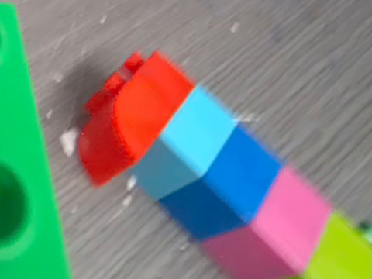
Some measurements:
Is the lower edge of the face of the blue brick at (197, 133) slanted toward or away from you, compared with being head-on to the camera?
Toward.

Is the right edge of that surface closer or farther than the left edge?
Farther.

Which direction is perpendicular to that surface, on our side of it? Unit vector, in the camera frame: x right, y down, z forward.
x=0.57, y=-0.38, z=-0.73

